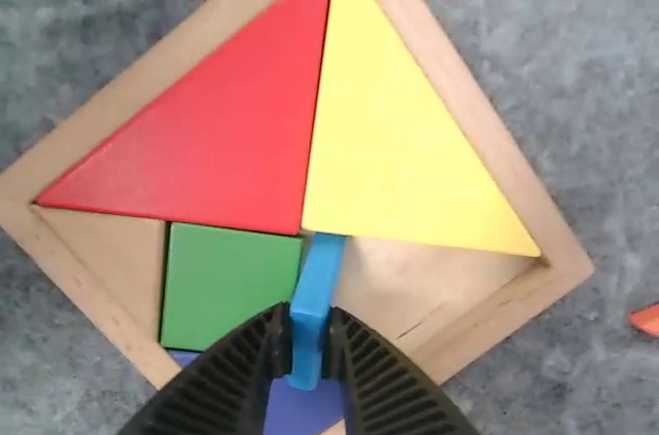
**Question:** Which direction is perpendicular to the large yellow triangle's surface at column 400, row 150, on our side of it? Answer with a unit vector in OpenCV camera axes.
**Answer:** [0.05, 0.14, -0.99]

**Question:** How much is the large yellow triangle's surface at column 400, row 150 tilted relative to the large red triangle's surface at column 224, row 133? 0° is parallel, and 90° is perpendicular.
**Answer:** 1 degree

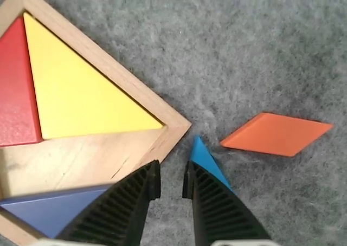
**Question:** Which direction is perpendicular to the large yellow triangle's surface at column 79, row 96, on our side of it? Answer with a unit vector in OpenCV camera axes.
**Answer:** [0.10, 0.08, -0.99]

